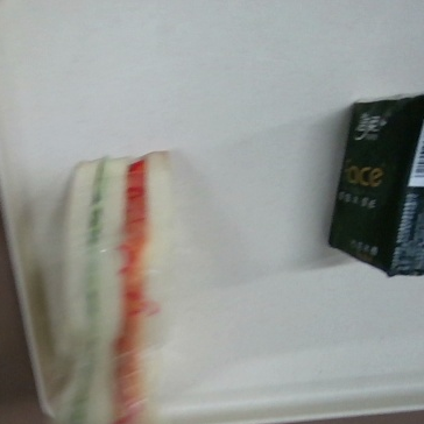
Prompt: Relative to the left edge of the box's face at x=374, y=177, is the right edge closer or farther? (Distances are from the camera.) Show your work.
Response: Normal (right, down, forward): x=-0.95, y=-0.03, z=-0.31
Result: closer

